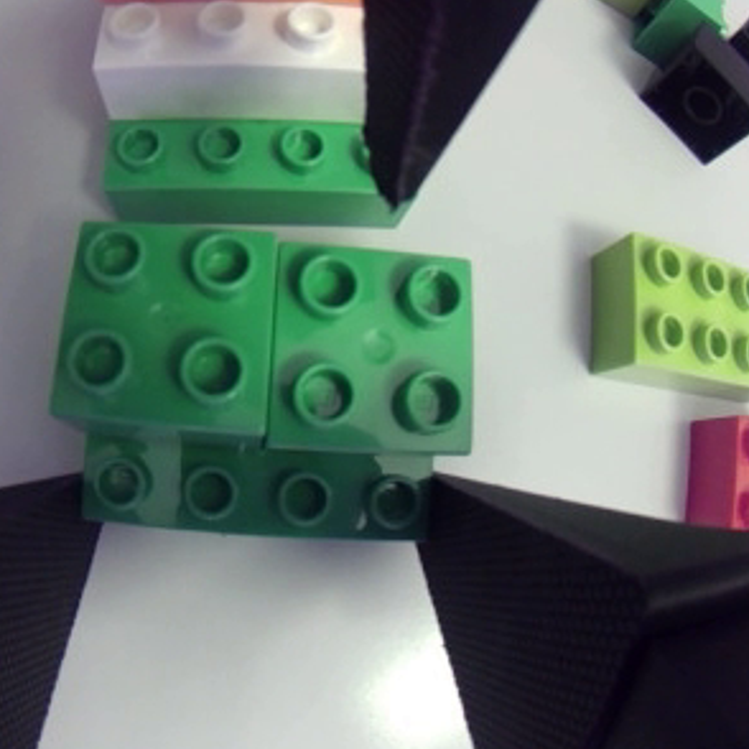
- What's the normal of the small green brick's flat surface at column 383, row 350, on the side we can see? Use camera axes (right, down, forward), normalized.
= [0.19, -0.17, -0.97]
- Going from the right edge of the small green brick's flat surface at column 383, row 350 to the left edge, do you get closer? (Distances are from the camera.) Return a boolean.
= True
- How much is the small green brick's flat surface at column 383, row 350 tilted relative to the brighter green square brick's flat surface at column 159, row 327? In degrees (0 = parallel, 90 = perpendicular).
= 4°
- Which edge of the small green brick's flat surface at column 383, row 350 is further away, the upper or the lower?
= Upper
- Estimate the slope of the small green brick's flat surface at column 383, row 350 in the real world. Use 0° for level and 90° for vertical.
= 3°
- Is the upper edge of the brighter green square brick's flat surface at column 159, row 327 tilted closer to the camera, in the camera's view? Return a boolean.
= False
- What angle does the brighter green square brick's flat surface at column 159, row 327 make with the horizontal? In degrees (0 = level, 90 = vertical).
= 7°
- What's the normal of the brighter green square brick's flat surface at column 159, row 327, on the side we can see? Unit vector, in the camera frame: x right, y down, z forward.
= [0.14, -0.22, -0.97]
